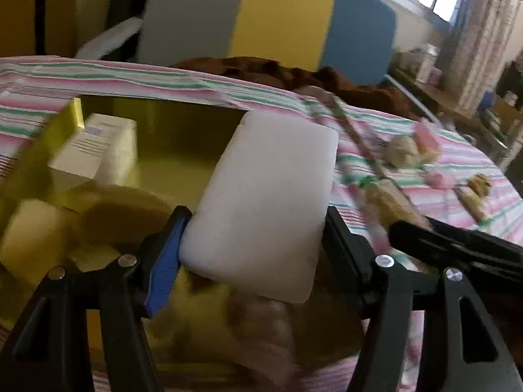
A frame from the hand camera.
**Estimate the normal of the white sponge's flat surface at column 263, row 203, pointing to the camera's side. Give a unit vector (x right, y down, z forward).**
x=-0.02, y=-0.50, z=-0.87

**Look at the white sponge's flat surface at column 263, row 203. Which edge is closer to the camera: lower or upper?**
lower

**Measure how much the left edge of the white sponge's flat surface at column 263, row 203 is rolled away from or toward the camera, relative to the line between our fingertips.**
3° away

